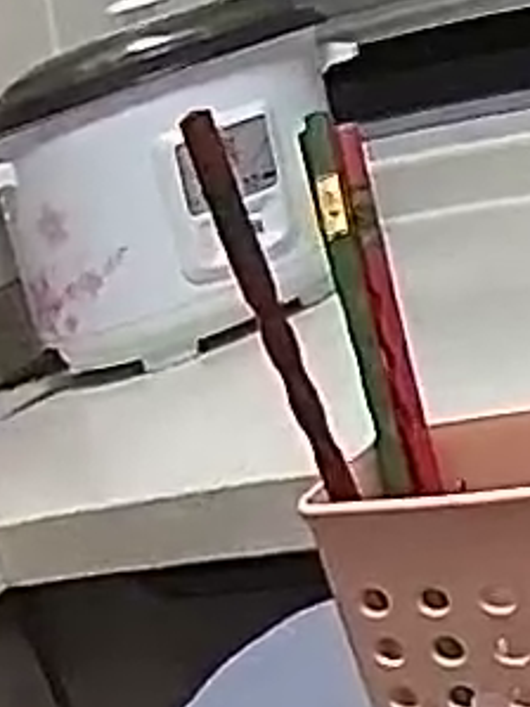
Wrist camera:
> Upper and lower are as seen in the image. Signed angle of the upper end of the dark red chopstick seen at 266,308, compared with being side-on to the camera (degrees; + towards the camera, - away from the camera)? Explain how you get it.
Ends: upper 192,111; lower 348,505
Axis, lower to upper (right, down, forward): [-0.41, -0.91, -0.07]
Result: 2
